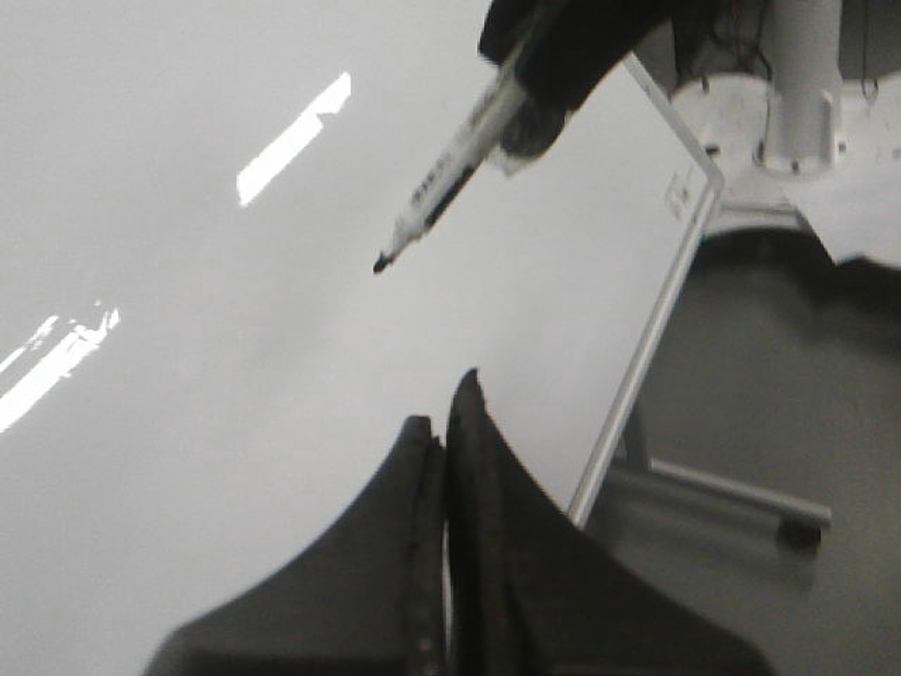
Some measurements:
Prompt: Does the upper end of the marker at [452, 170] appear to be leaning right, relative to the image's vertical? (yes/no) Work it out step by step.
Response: Ends: upper [533, 60]; lower [377, 273]
Result: Yes

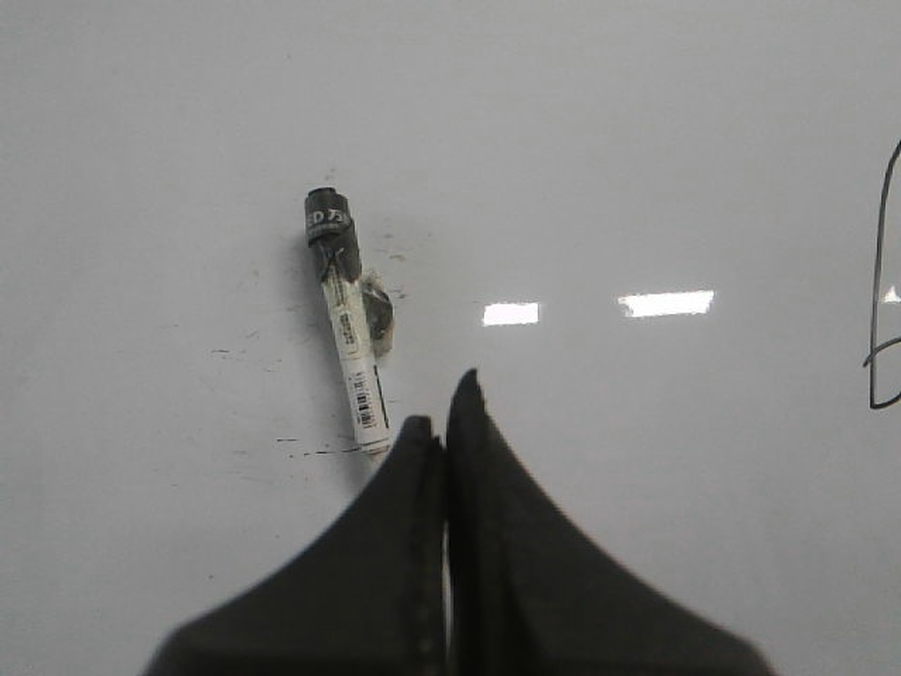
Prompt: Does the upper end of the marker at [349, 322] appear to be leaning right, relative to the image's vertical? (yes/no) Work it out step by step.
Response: Ends: upper [319, 188]; lower [379, 456]
Result: No

